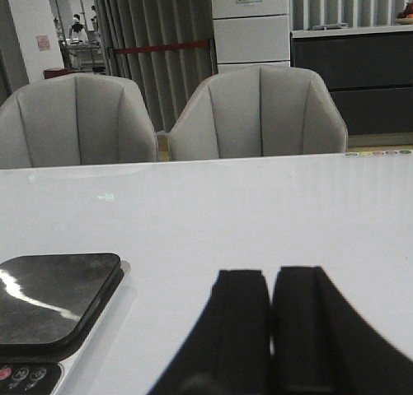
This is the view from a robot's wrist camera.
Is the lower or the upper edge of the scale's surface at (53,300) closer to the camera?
The lower edge
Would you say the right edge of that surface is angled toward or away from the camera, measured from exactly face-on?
Toward the camera
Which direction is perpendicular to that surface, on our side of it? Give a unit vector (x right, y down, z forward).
[-0.11, -0.91, -0.39]
